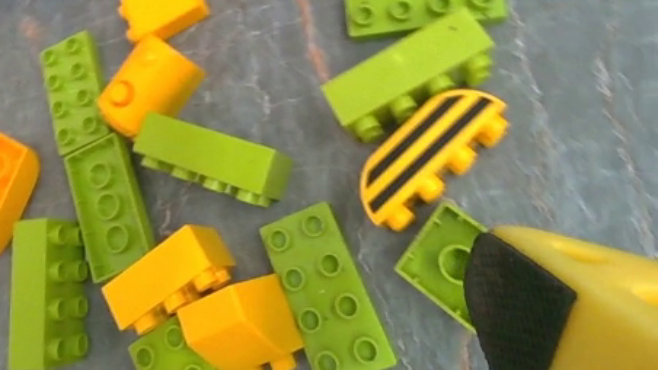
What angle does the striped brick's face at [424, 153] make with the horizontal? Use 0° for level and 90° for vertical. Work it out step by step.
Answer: Normal (right, down, forward): (-0.17, -0.08, -0.98)
Up: (-0.19, -0.10, -0.98)
Result: 1°
